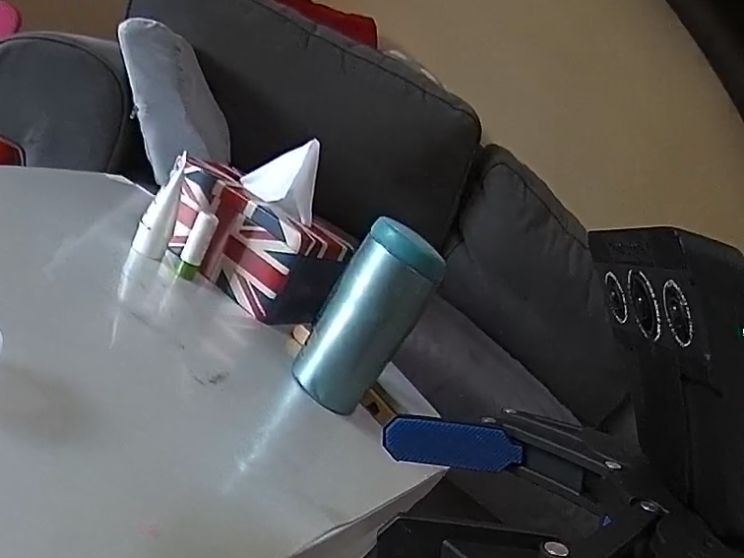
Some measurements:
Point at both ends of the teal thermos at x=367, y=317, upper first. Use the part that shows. x=416, y=232 and x=314, y=400
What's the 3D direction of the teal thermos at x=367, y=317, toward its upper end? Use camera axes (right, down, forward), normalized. x=0.53, y=-0.82, z=-0.22
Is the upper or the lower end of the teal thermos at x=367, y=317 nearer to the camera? Upper.
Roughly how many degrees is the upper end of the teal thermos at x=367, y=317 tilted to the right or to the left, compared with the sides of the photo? 31 degrees right.
